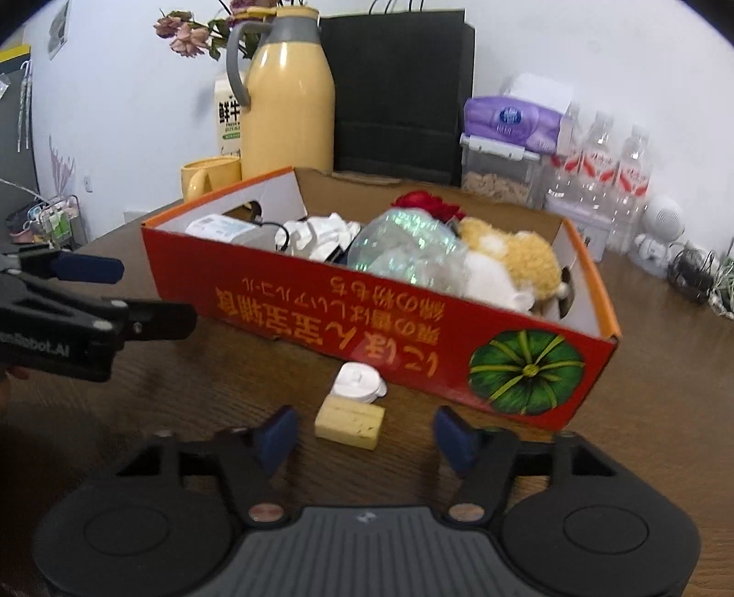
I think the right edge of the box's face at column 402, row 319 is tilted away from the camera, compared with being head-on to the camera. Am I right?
No
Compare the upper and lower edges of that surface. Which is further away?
The lower edge
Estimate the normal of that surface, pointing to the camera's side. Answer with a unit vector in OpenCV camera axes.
[-0.39, 0.51, -0.77]
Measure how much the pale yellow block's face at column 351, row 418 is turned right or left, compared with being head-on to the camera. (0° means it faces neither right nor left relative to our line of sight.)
Right by 3°
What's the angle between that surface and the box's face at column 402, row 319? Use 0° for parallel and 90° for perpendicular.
89°
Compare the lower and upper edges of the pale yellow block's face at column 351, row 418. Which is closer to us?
The lower edge
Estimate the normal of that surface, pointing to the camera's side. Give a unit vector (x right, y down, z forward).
[0.07, -0.82, -0.56]
